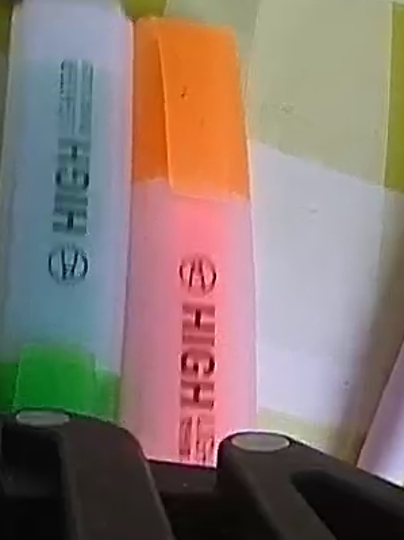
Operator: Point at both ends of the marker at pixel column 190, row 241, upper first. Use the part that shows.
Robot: column 180, row 18 and column 189, row 464
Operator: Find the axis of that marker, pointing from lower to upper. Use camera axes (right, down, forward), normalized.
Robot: x=-0.03, y=-0.92, z=0.39
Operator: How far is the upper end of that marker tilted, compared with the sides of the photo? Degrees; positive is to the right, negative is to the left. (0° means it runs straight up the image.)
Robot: -1
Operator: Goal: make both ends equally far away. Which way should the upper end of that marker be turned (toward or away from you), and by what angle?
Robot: Turn it toward me by 26°
